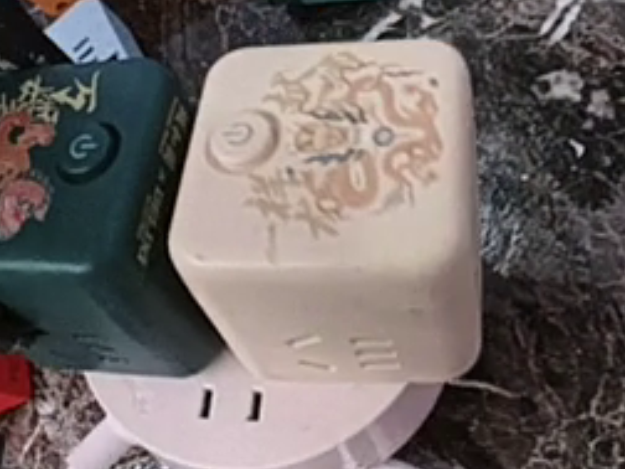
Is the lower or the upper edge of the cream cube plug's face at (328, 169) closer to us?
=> lower
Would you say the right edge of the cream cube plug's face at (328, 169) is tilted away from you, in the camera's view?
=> nope
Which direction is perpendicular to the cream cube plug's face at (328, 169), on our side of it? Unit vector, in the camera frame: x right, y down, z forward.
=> x=-0.25, y=-0.49, z=-0.84
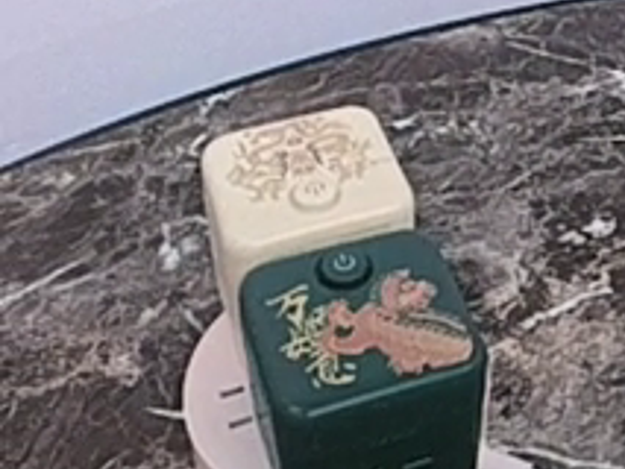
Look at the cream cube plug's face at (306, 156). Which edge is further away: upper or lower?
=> upper
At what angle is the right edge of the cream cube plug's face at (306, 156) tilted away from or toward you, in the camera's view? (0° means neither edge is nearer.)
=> toward by 5 degrees
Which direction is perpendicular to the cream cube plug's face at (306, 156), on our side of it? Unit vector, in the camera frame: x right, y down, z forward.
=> x=-0.06, y=-0.75, z=-0.65
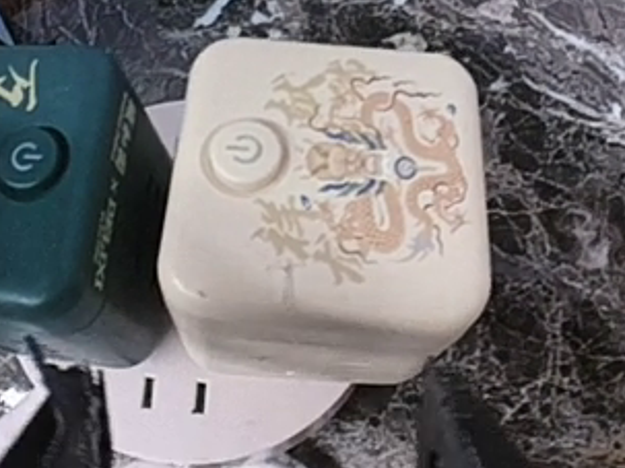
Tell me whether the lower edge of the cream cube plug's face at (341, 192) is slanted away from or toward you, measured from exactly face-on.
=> toward
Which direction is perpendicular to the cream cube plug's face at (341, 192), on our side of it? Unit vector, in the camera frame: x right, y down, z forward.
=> x=0.06, y=-0.35, z=-0.94
